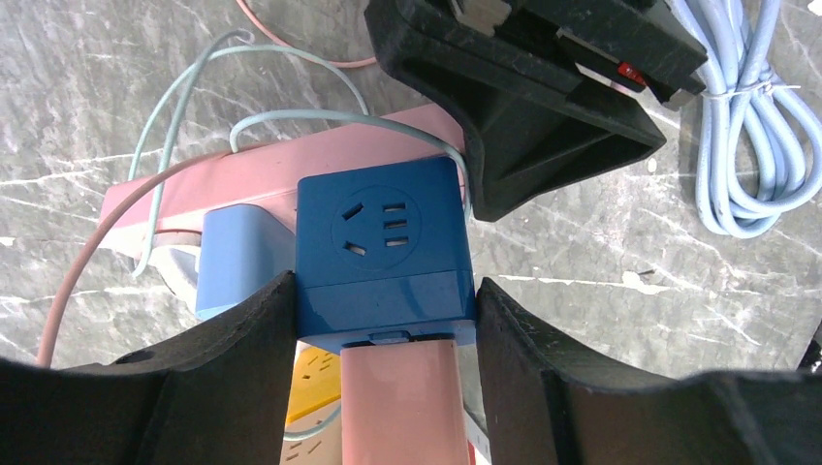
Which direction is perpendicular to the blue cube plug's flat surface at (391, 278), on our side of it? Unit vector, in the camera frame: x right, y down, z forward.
[-0.12, -0.37, -0.92]

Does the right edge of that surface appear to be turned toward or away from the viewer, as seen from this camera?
toward

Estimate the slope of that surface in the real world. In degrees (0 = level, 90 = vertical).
44°

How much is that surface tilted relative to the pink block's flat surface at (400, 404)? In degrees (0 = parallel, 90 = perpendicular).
14°

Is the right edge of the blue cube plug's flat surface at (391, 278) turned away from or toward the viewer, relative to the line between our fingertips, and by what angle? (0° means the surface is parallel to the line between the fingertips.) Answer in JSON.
{"direction": "toward", "degrees": 7}

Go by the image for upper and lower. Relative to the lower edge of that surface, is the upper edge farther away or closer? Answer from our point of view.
farther away

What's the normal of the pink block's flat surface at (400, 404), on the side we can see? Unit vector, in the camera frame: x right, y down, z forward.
[-0.05, -0.14, -0.99]

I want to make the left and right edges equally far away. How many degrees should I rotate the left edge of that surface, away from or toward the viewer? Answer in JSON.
{"turn": "toward", "degrees": 4}

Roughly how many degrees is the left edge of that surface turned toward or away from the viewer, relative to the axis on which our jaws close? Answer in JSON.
{"direction": "away", "degrees": 3}

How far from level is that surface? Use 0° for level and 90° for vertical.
31°

